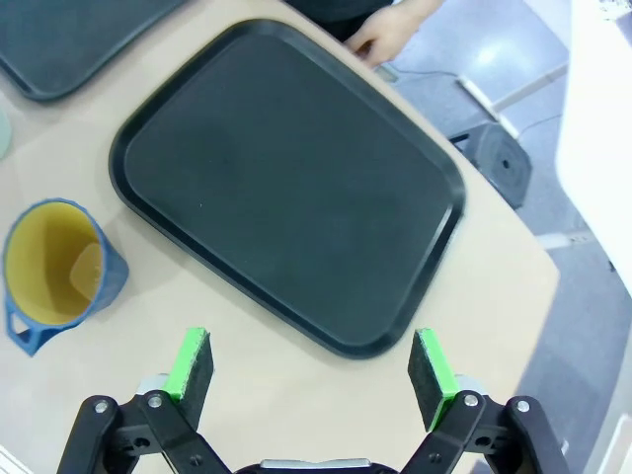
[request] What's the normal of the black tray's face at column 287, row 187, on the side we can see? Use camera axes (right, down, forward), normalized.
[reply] (0.32, -0.13, -0.94)
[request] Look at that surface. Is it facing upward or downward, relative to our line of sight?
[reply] Upward.
